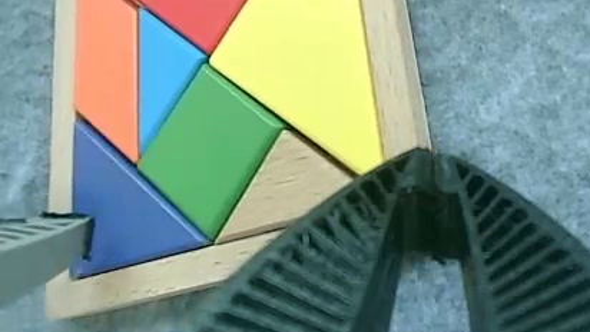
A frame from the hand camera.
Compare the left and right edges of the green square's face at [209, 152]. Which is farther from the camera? the left edge
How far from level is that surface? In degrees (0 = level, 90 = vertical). 1°
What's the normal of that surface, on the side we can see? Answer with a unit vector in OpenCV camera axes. (-0.59, -0.11, -0.80)
